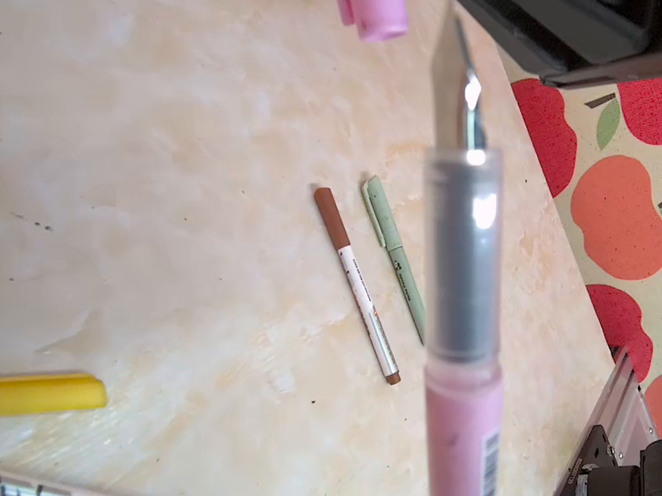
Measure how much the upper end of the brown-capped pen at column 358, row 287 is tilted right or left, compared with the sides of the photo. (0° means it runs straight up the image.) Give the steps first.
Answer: Ends: upper column 320, row 187; lower column 395, row 383
Result: left by 21 degrees
